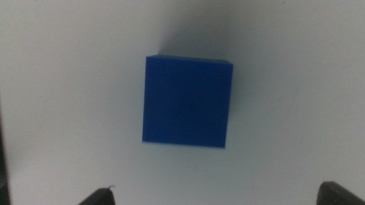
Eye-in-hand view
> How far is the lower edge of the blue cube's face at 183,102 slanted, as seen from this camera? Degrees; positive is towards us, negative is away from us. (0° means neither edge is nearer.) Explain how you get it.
Normal (right, down, forward): (-0.08, 0.11, -0.99)
Result: -7
